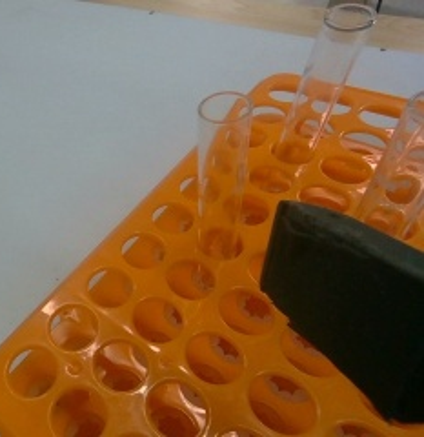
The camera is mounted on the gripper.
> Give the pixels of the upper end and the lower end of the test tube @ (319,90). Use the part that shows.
(359,4) and (287,162)
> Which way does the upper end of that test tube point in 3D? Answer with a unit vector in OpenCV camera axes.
x=0.08, y=-0.44, z=-0.90
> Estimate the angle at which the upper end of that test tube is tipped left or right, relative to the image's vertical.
24 degrees right
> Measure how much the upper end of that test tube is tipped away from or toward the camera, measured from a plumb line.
15 degrees toward
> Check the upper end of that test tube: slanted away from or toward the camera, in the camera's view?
toward
